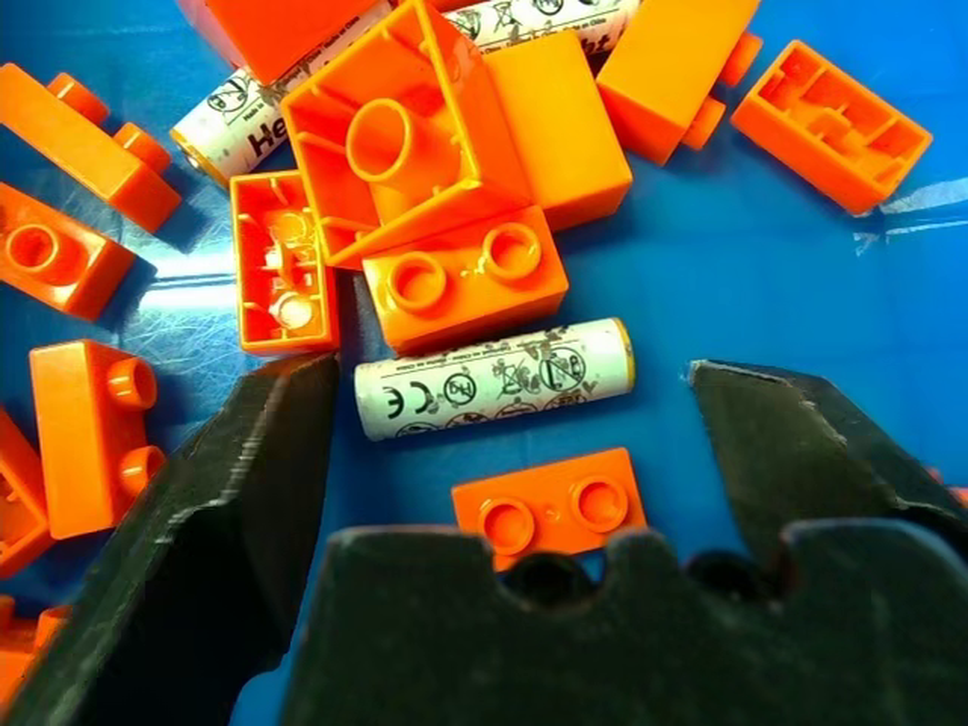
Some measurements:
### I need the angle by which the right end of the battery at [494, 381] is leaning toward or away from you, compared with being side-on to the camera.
Away from me by 5 deg.

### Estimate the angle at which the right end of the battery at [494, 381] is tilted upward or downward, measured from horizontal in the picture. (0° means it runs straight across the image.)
Upward by 12 deg.

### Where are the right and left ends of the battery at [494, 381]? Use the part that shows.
[631, 352] and [358, 410]

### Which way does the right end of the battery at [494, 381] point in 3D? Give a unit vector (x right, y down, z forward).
[0.98, -0.21, 0.07]

